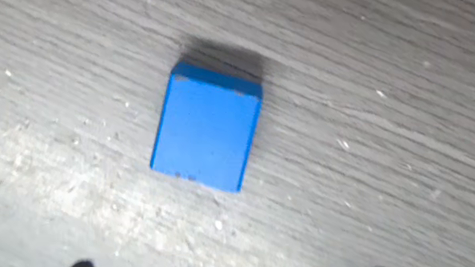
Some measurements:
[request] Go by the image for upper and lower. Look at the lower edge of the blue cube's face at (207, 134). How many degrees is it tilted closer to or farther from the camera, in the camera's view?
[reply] Farther by 19 degrees.
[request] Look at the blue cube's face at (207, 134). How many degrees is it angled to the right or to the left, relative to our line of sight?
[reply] Left by 4 degrees.
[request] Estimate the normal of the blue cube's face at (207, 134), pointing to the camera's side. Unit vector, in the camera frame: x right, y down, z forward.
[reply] x=-0.02, y=0.33, z=-0.94
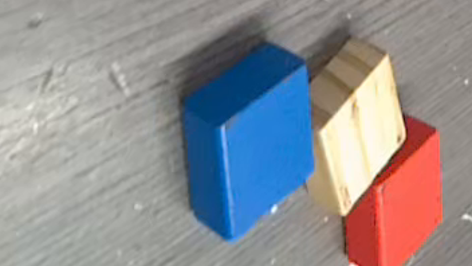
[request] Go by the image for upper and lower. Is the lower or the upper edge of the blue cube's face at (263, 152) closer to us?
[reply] Upper.
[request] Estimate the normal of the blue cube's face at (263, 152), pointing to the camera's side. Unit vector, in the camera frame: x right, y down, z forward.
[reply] x=0.68, y=0.37, z=-0.63
